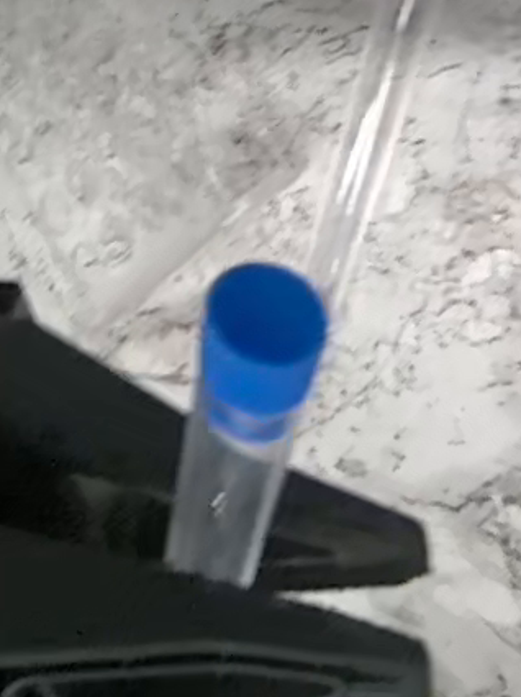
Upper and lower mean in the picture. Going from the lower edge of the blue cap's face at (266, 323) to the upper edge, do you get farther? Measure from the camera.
yes
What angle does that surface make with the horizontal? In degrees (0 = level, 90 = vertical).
59 degrees
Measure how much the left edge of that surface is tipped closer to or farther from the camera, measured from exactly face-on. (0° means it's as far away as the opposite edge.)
1 degree closer
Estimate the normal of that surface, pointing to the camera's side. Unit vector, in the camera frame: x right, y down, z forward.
x=0.01, y=-0.29, z=-0.96
